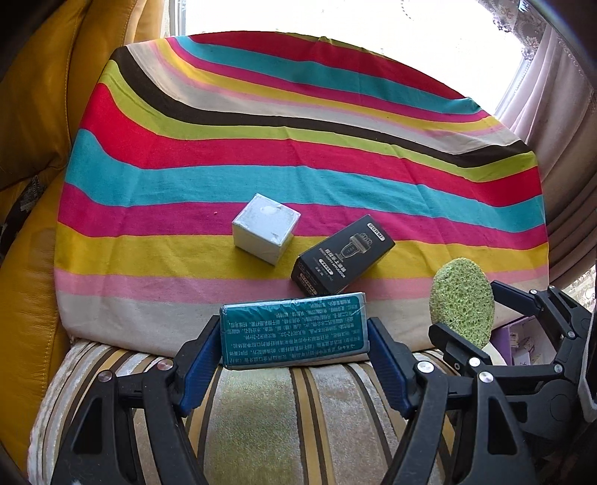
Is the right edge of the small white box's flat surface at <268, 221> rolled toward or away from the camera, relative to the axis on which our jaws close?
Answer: away
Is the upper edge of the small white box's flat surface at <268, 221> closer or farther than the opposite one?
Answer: farther
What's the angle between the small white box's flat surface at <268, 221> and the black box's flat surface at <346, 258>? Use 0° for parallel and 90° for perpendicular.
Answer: 1°
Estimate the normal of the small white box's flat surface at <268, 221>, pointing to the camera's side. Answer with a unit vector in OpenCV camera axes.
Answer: (0.19, -0.52, -0.83)
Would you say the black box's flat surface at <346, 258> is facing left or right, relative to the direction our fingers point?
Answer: right
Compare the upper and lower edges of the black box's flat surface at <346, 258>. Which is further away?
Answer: upper
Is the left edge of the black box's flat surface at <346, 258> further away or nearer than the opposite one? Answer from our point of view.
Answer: nearer
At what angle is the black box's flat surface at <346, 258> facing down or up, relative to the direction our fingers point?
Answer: 43° up
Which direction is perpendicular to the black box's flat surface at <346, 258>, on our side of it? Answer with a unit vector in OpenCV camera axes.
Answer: (0.17, -0.52, -0.84)
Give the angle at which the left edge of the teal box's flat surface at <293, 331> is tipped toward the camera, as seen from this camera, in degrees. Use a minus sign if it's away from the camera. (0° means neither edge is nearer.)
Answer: 8
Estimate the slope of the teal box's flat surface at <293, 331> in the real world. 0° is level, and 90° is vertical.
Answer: 13°
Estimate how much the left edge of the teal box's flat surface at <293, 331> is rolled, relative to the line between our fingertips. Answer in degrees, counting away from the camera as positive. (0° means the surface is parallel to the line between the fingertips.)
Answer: -7
